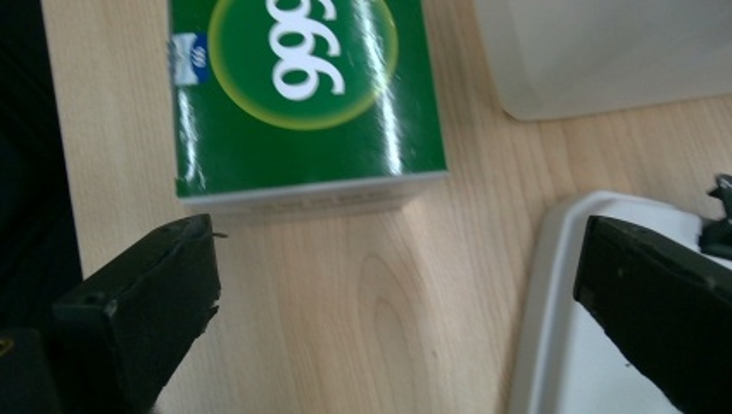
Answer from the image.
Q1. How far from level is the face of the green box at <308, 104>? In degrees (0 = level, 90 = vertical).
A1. 2 degrees

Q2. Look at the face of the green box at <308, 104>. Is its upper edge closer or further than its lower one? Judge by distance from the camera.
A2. further

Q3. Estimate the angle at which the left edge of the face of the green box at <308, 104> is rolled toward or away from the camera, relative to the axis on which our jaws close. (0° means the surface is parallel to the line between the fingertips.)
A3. 3 degrees toward the camera

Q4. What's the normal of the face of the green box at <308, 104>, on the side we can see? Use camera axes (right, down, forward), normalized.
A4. [0.06, -0.12, -0.99]

